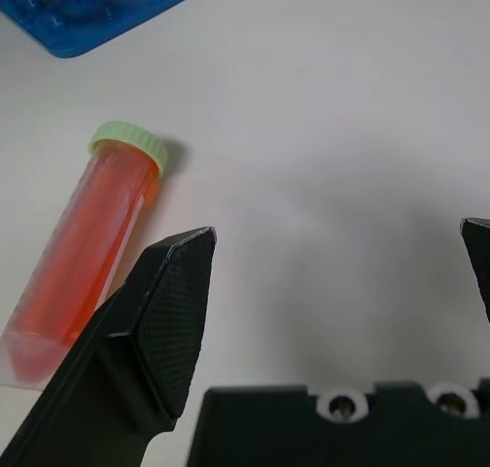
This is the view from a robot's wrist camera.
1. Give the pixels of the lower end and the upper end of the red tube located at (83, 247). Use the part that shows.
(19, 386) and (139, 127)
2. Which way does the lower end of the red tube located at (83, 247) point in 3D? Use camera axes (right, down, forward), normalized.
x=-0.22, y=0.88, z=-0.42
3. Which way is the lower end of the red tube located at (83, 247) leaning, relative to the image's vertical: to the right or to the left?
To the left.
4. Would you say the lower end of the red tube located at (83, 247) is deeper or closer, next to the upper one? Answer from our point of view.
Closer.
